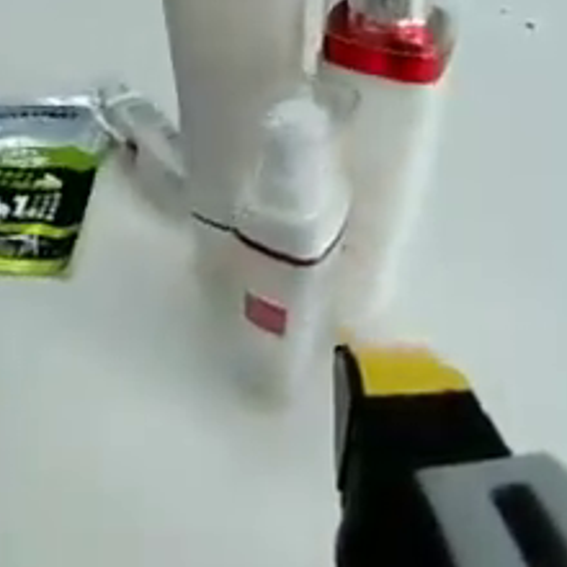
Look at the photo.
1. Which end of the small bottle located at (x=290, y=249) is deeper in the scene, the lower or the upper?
The lower end
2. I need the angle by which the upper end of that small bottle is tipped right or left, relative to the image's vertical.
Right by 4°
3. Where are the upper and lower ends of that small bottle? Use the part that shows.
(x=296, y=98) and (x=274, y=398)
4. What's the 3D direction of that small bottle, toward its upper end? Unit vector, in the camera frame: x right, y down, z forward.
x=0.05, y=-0.72, z=-0.70
